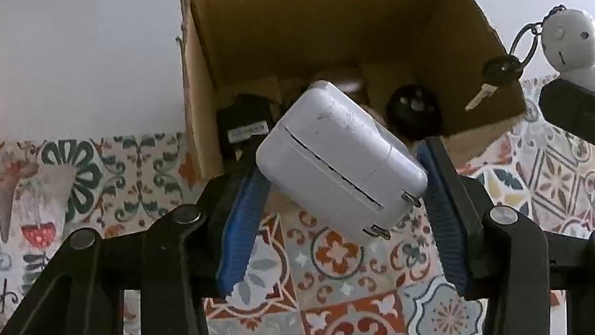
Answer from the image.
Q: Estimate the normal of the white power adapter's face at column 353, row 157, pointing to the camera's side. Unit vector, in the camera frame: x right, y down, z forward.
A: (-0.13, 0.36, -0.92)
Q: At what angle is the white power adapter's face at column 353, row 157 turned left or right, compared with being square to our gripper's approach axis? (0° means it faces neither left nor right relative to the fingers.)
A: left by 1 degree
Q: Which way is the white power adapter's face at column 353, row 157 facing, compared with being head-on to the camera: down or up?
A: down
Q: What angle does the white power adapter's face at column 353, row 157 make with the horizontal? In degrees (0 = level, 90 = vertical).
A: 38 degrees
